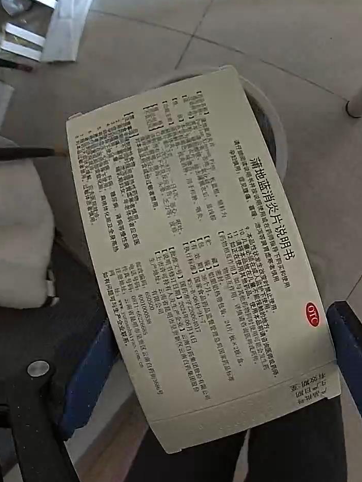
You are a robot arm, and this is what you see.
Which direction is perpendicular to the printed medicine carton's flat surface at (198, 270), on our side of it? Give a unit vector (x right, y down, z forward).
[-0.07, -0.10, -0.99]

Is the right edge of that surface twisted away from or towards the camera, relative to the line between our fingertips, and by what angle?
4° away.

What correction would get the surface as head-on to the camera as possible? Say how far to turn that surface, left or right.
Turn it 1° right.

